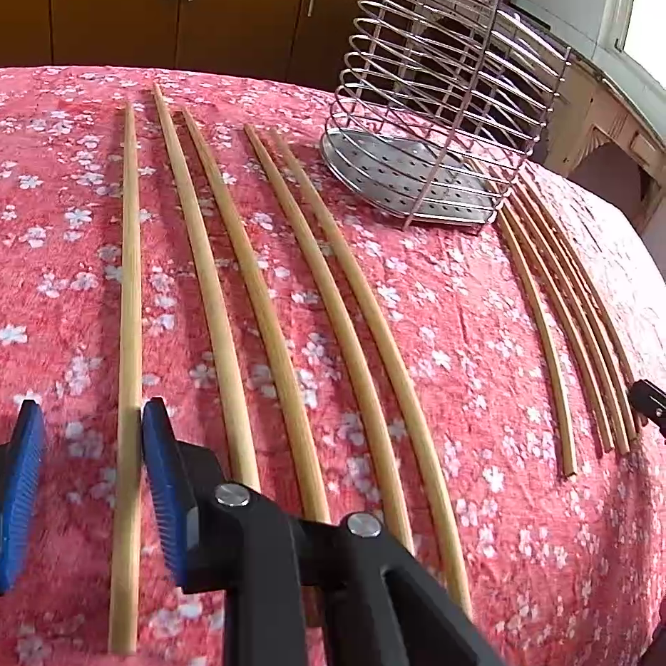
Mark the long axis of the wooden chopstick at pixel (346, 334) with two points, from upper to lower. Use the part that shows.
(247, 126) and (404, 554)
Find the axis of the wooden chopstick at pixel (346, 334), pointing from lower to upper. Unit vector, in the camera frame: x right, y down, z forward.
x=-0.32, y=-0.83, z=0.46
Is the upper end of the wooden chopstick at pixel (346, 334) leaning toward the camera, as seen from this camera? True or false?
false
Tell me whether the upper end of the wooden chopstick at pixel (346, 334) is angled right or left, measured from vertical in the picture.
left
